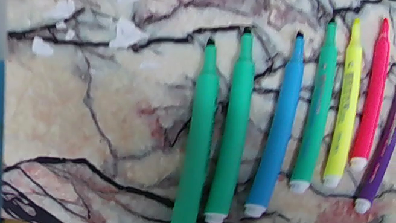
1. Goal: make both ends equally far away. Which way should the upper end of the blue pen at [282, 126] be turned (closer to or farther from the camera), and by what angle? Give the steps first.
Ends: upper [300, 32]; lower [252, 217]
Axis, lower to upper (right, down, forward): [0.30, -0.90, 0.30]
Result: Turn it 20° closer to the camera.
